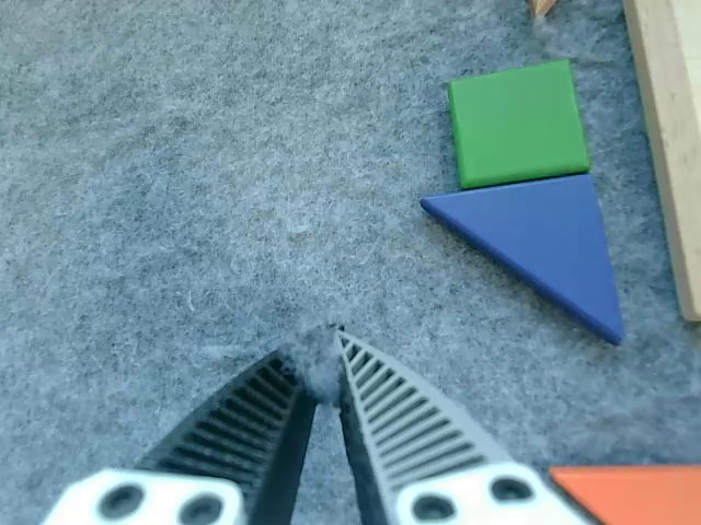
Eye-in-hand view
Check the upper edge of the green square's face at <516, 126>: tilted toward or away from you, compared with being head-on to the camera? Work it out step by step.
Normal (right, down, forward): (-0.26, -0.19, -0.95)
Result: away from me
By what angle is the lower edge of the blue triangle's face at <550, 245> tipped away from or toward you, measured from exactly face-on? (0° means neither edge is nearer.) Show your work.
Normal (right, down, forward): (-0.26, -0.19, -0.95)
Result: toward me by 13°
